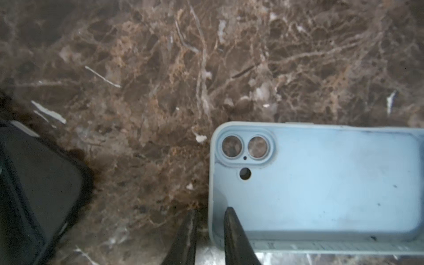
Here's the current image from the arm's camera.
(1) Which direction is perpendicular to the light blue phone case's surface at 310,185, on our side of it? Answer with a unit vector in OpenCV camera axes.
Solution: [0.04, -0.01, -1.00]
